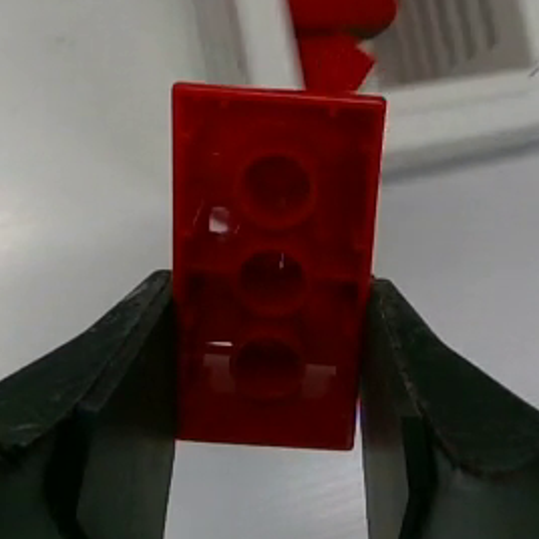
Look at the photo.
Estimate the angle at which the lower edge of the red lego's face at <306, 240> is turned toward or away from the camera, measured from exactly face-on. away by 14 degrees
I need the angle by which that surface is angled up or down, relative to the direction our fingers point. up by 39 degrees
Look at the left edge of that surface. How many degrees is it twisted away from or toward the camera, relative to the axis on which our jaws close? 0 degrees
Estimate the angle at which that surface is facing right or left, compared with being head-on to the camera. 0 degrees
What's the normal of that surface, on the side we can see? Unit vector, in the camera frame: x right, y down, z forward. [-0.04, 0.28, -0.96]
